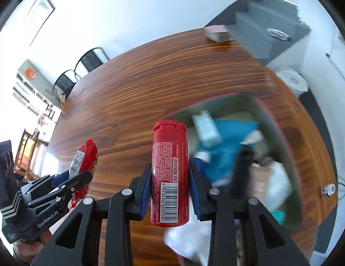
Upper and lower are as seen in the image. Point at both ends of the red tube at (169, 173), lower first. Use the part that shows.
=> (171, 227) and (168, 120)
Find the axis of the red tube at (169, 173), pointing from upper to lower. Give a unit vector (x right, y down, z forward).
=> [0.03, 0.91, -0.40]
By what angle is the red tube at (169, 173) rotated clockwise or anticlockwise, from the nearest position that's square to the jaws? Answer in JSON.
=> {"direction": "anticlockwise", "degrees": 2}
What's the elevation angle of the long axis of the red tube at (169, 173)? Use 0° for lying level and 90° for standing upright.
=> 6°
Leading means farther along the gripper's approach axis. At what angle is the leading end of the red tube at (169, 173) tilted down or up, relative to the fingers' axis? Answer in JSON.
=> {"direction": "up", "degrees": 51}
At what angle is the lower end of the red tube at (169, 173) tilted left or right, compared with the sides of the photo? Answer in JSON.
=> {"direction": "right", "degrees": 2}
